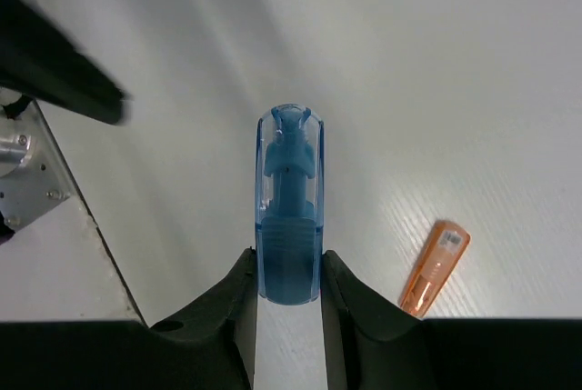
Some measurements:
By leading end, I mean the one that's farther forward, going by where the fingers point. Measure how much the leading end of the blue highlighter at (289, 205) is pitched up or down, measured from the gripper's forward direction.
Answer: 72° up
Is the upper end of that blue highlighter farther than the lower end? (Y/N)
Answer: N
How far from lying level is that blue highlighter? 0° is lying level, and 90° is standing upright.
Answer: 27°
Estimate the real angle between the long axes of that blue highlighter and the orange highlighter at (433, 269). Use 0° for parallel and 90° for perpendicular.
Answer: 30°
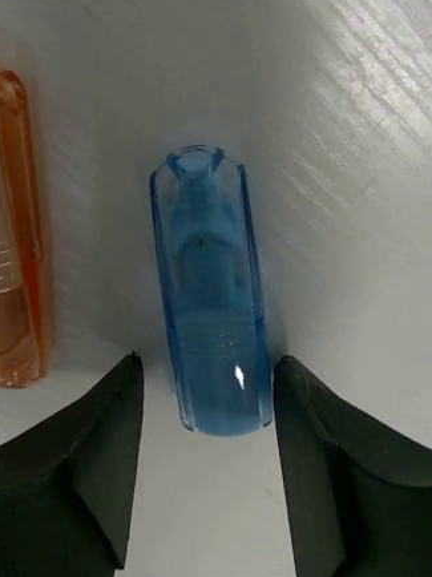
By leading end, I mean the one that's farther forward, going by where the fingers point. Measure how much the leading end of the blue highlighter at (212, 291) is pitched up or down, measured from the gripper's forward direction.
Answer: 74° up
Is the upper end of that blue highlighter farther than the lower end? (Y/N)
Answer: N
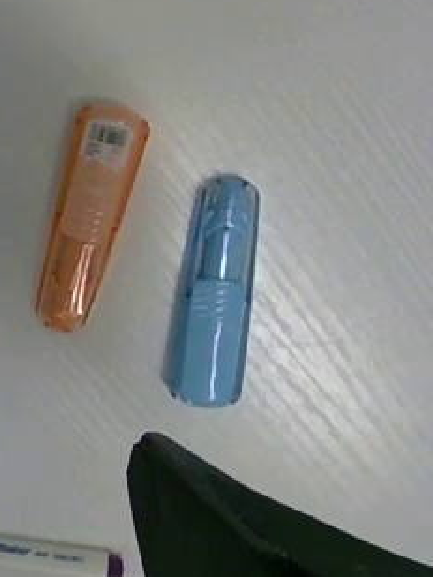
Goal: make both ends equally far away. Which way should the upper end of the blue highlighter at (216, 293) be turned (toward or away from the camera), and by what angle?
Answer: turn it 6° away from the camera
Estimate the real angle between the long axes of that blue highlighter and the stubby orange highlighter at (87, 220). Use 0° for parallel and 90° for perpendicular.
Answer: 12°
